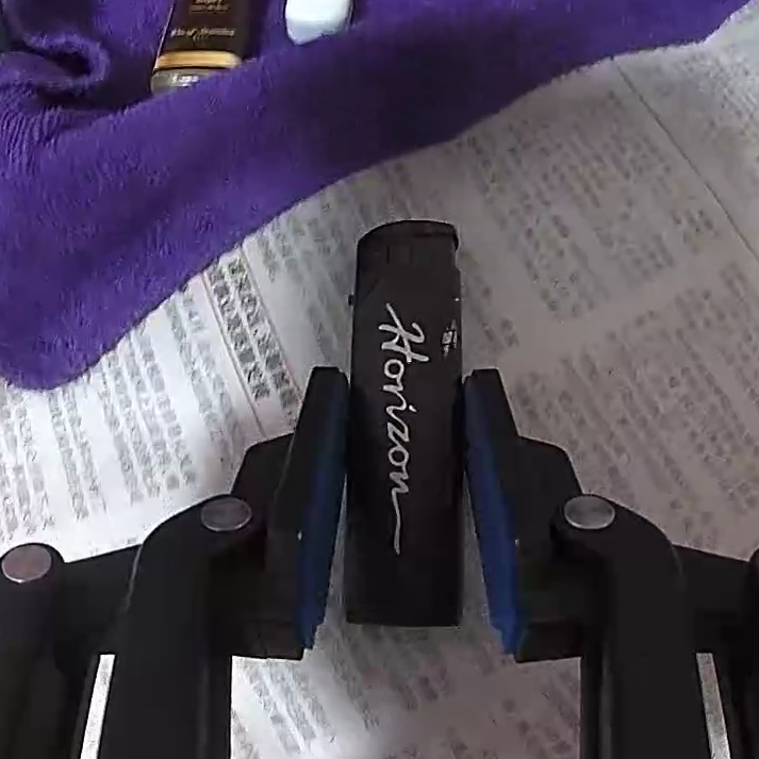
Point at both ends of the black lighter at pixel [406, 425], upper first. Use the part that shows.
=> [407, 220] and [404, 627]
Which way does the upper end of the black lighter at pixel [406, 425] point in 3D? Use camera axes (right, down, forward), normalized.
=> (0.02, -0.97, 0.23)
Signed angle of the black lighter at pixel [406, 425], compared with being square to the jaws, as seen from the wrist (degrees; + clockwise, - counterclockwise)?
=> 1
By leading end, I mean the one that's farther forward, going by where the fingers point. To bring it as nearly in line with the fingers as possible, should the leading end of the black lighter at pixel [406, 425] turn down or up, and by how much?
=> turn it down by 48°
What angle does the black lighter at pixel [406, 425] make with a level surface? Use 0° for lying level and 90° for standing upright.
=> 3°
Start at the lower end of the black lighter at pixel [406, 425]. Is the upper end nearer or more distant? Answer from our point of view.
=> more distant
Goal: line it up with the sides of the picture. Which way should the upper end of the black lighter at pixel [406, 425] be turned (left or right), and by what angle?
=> 0°
